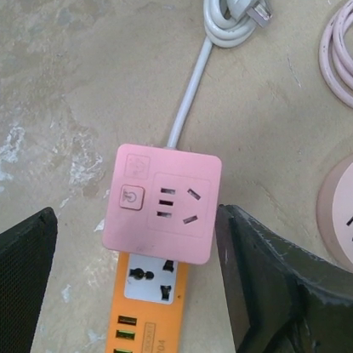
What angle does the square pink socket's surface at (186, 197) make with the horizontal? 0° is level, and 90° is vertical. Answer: 1°.
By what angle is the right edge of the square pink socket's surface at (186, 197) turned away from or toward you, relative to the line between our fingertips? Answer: 3° toward.
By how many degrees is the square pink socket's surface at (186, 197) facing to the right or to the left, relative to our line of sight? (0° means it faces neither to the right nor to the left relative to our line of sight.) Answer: 1° right.
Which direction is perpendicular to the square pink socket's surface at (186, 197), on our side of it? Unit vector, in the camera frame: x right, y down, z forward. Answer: [0.00, -0.09, -1.00]
